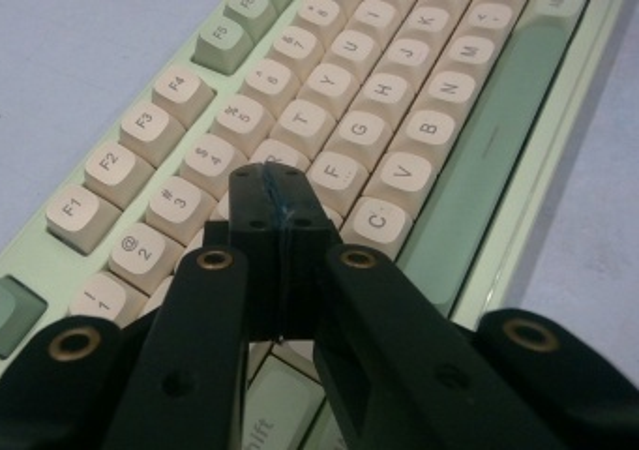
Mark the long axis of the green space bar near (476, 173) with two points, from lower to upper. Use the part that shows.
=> (416, 301) and (551, 18)
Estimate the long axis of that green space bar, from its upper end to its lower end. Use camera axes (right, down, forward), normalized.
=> [-0.47, 0.79, -0.40]
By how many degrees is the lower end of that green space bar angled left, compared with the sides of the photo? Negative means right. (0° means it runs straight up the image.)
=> 25
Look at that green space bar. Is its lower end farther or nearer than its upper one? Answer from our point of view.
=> nearer
